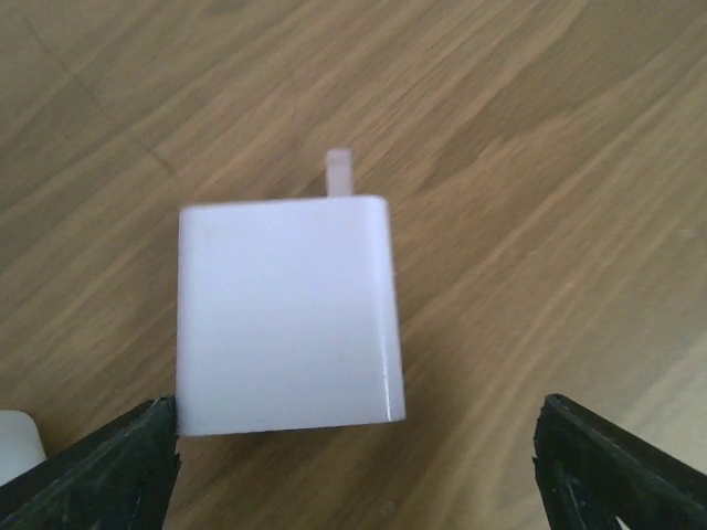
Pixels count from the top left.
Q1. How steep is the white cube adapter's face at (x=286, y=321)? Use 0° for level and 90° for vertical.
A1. 2 degrees

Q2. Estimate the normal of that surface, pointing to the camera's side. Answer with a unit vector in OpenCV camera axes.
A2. [0.03, -0.23, -0.97]

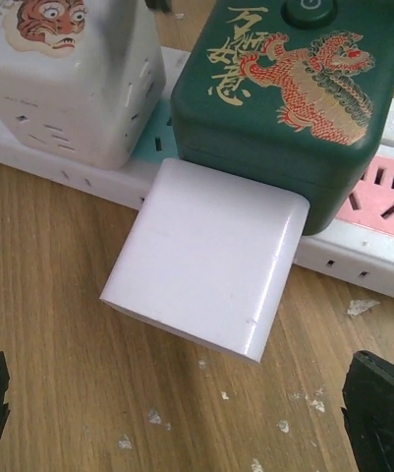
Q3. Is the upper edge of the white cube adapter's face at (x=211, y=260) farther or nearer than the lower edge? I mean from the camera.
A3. farther

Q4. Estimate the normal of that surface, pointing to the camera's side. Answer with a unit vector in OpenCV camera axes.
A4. [-0.07, -0.37, -0.93]

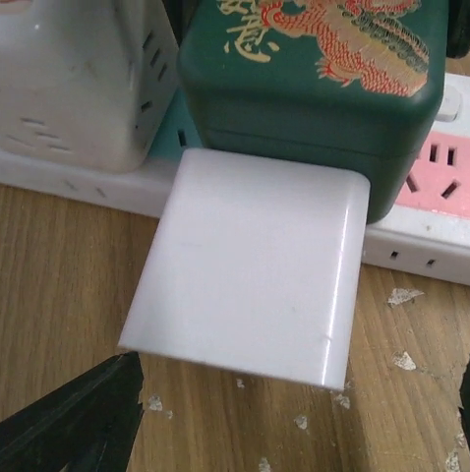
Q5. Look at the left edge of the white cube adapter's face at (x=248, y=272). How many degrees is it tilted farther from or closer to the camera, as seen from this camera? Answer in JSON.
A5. {"direction": "farther", "degrees": 8}

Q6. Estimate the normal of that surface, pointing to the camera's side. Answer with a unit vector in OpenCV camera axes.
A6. [-0.15, -0.40, -0.91]

